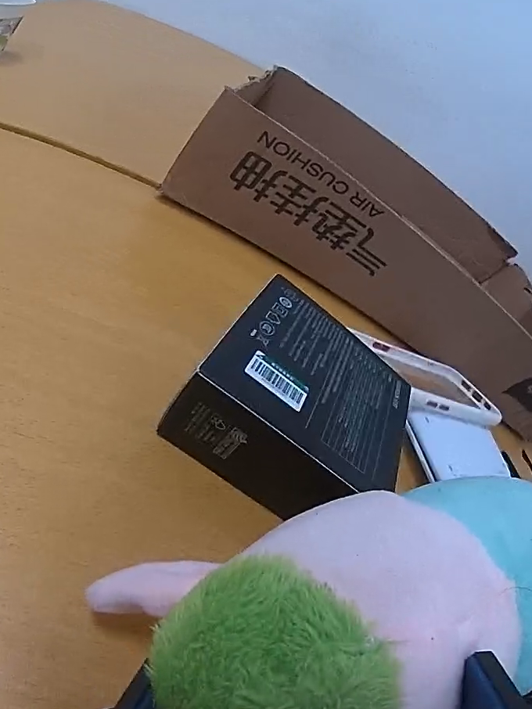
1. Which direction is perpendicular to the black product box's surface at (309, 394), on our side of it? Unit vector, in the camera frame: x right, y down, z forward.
(0.52, -0.62, -0.59)
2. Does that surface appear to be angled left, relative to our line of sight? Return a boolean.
False
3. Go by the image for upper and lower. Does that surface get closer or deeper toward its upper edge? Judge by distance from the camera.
Deeper.
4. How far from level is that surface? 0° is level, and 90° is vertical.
1°.
